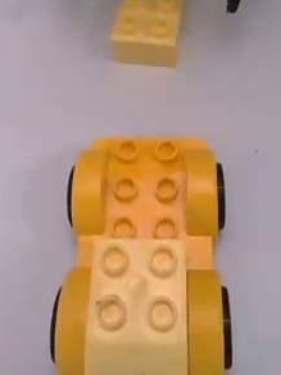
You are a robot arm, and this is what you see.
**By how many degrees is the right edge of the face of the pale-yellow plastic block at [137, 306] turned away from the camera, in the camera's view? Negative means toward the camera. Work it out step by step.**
Normal (right, down, forward): (-0.06, -0.37, -0.93)
Result: -4

